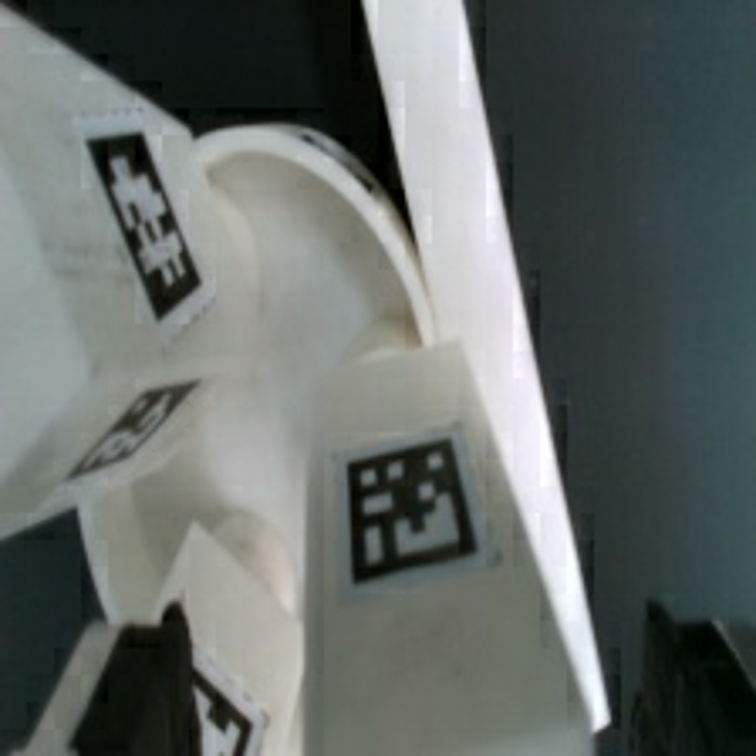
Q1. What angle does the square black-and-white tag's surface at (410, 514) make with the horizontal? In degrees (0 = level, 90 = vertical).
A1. 78°

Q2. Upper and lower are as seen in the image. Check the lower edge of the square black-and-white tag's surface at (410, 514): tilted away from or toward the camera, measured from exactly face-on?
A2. toward

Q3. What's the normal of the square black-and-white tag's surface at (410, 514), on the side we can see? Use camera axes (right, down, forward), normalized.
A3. (-0.13, -0.87, -0.47)

